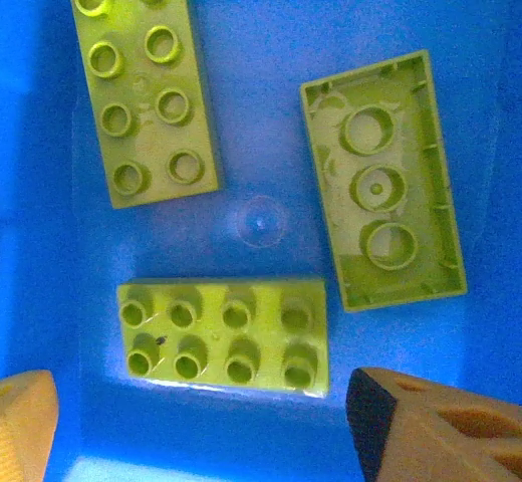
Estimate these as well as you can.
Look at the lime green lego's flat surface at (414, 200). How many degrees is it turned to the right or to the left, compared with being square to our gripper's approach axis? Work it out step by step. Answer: Normal (right, down, forward): [-0.02, 0.12, -0.99]
Fingers: [-0.14, -0.44, 0.89]
Result: to the left by 10 degrees
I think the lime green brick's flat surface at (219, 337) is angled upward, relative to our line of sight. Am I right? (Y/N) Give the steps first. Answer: Normal (right, down, forward): [-0.08, 0.13, -0.99]
Result: N
